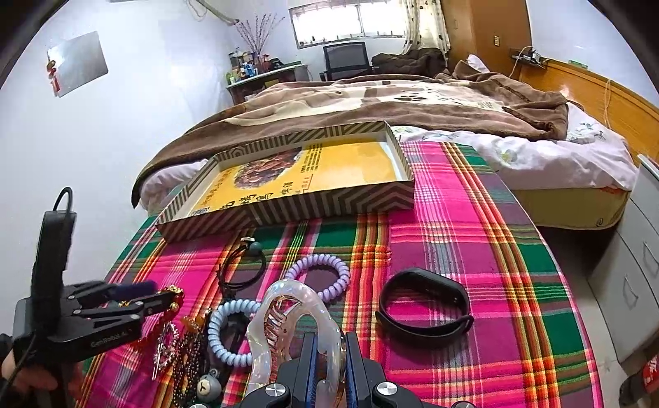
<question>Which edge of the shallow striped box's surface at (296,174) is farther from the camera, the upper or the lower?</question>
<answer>The upper edge</answer>
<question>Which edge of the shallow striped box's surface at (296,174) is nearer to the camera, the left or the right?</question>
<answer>The right edge</answer>
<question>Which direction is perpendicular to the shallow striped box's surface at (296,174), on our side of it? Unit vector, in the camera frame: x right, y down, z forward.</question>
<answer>x=-0.18, y=-0.82, z=-0.54</answer>
